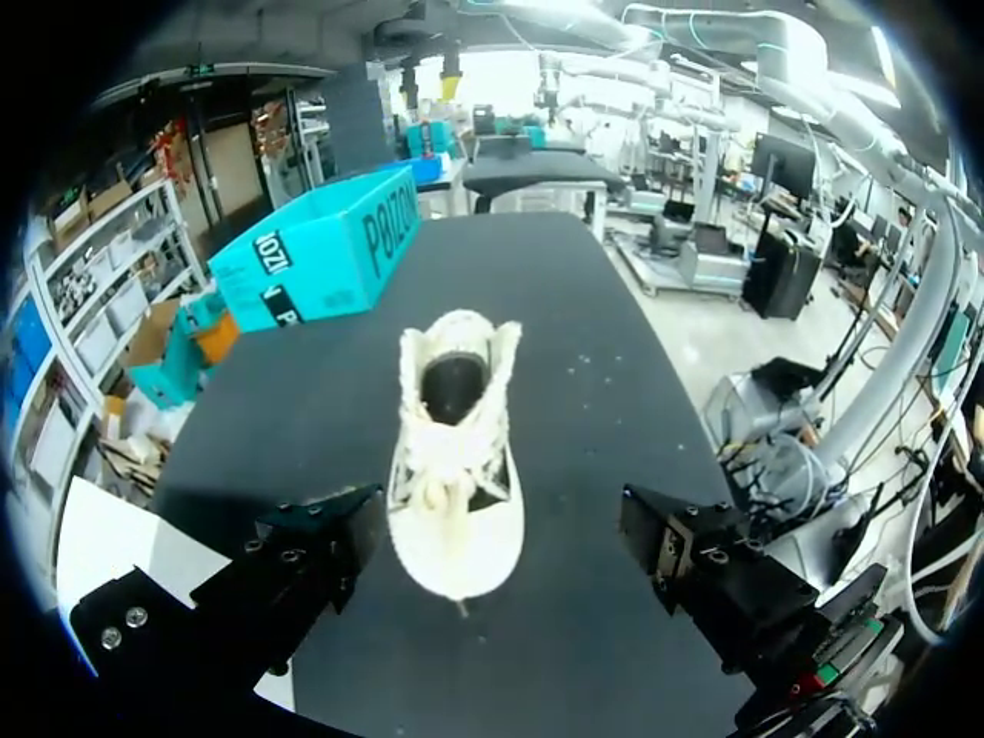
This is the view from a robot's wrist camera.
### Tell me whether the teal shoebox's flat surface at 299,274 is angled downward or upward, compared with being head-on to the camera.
down

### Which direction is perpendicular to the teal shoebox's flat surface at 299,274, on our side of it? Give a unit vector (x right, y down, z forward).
[0.02, 0.70, -0.72]

